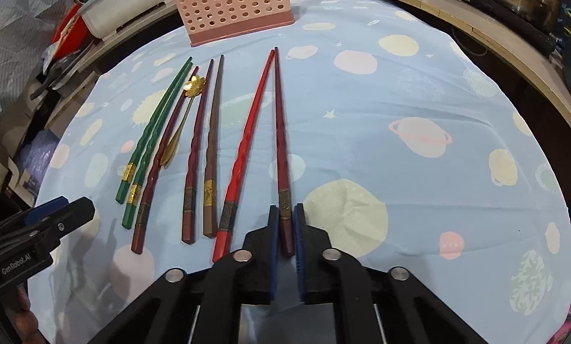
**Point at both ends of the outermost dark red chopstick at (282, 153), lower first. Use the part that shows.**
(288, 257) and (276, 48)

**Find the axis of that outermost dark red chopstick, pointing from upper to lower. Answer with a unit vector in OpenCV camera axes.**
[0.06, 0.82, -0.56]

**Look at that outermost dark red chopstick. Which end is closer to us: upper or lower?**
lower

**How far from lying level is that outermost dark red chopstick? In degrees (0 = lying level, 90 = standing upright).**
2°

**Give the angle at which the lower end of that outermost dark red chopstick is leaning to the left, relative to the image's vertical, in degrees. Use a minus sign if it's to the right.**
-3

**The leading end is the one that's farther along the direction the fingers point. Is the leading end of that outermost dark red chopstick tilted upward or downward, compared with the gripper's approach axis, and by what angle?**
37° up

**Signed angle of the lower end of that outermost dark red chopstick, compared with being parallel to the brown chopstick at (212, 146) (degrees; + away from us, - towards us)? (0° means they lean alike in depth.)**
0

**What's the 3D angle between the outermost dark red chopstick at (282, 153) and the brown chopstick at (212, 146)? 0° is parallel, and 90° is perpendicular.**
7°

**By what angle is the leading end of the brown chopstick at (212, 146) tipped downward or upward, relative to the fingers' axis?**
37° up

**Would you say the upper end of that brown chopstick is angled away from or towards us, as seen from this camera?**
away

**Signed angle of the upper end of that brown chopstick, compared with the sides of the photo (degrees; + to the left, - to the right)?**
-4

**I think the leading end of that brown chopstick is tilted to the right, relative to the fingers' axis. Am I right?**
no

